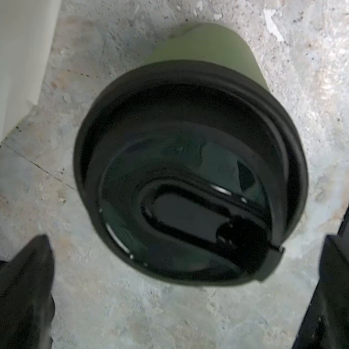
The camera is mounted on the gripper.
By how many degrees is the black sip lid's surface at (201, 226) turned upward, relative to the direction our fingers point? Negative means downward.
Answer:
7
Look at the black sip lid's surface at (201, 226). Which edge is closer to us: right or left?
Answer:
The right edge.
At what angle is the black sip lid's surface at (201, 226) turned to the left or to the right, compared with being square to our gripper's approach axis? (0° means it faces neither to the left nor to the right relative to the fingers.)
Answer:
11° to the left.
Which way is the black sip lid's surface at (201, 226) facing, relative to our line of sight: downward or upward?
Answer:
Downward.
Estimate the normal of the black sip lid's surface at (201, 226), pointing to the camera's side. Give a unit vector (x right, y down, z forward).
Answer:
[-0.21, 0.60, -0.77]
